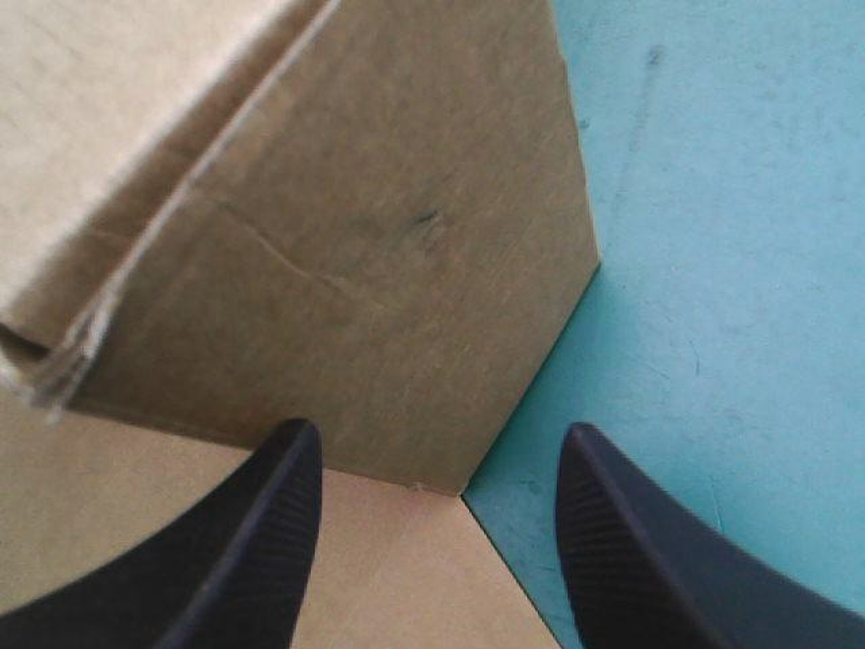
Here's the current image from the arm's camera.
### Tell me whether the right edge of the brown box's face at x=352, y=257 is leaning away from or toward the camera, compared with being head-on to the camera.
away

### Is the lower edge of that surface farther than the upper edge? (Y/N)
Y

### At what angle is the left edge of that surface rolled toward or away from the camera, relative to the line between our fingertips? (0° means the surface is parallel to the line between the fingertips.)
toward by 48°

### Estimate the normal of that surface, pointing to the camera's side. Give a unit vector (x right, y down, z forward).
(0.74, 0.54, -0.41)

